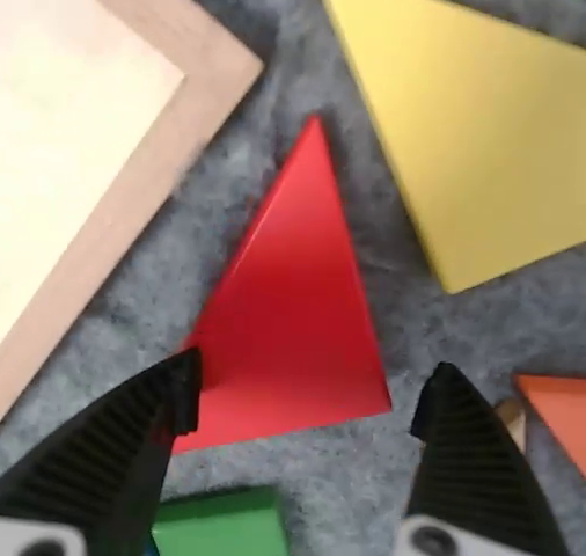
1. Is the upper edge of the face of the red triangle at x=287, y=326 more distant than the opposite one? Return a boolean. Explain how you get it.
Normal (right, down, forward): (0.03, 0.43, -0.90)
Result: False
